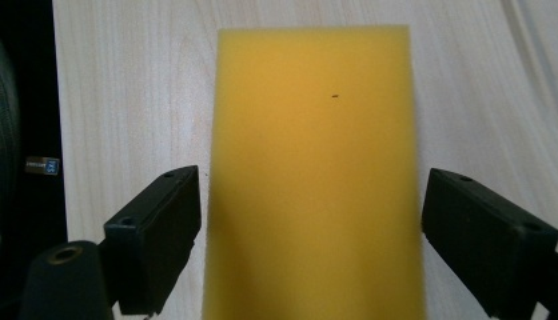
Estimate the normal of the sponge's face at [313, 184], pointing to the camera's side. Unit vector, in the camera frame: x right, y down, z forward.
(-0.08, -0.16, -0.98)
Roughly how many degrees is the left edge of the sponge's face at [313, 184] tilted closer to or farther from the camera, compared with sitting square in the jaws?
4° farther.
